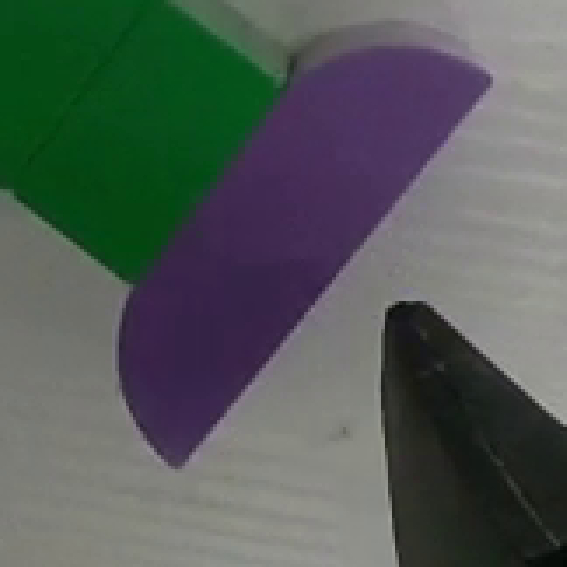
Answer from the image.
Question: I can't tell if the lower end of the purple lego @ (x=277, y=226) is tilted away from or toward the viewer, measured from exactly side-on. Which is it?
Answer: Away.

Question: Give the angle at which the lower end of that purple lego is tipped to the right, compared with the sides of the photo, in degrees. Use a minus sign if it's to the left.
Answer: -38

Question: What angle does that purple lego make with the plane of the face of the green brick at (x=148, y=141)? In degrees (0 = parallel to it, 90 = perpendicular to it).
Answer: 0 degrees.

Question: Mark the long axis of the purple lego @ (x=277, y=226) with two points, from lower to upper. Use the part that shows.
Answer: (x=122, y=425) and (x=431, y=28)

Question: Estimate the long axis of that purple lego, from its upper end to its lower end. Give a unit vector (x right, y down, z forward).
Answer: (-0.60, 0.76, 0.25)

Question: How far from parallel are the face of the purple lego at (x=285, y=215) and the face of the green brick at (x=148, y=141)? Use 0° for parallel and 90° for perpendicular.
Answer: 3 degrees.

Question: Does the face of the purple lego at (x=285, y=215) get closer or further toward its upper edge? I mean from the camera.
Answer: Closer.

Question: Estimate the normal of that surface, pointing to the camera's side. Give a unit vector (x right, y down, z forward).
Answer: (-0.02, 0.31, -0.95)

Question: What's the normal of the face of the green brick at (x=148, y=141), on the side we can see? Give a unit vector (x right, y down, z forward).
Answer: (-0.06, 0.26, -0.96)

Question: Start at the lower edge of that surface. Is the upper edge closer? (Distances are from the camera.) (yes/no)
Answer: Yes.

